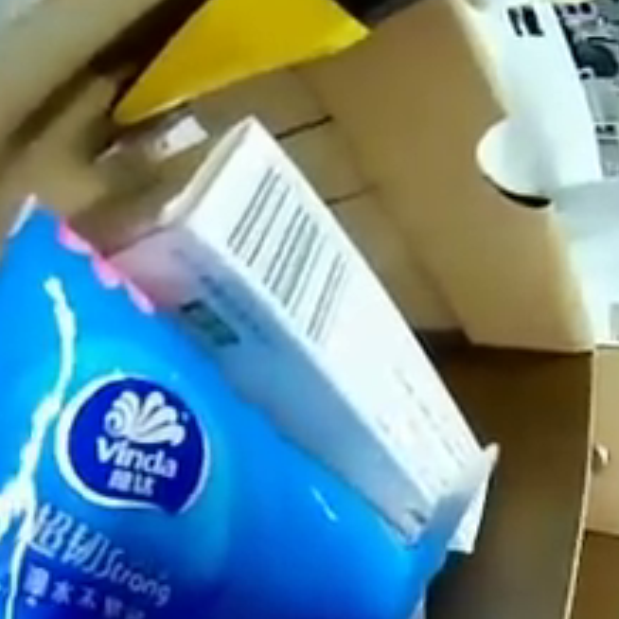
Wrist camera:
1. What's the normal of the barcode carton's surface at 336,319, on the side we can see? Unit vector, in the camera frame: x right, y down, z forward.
x=0.80, y=-0.13, z=-0.59
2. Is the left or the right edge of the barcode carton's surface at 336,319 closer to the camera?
Left.
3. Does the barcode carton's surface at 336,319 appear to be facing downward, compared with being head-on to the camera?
No.
